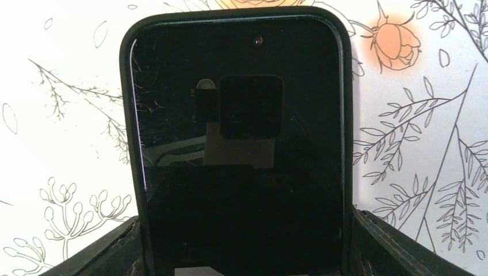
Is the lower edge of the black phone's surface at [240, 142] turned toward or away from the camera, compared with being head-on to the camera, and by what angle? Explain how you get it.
Normal (right, down, forward): (0.03, 0.11, -0.99)
Result: away by 8°
